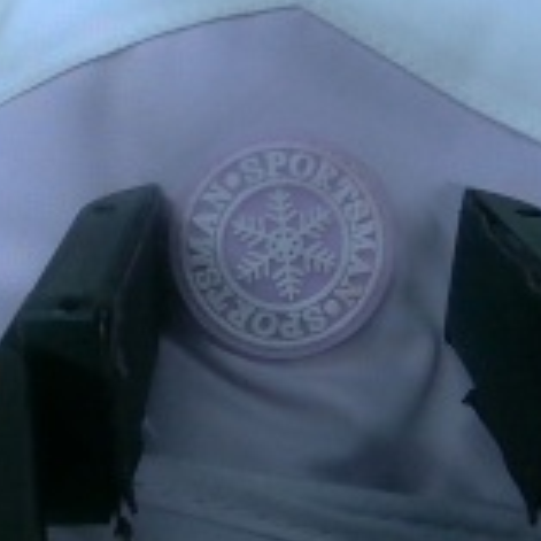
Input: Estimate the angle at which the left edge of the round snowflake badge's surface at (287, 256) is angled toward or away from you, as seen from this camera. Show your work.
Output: Normal (right, down, forward): x=-0.02, y=-0.02, z=-1.00
Result: 0 degrees
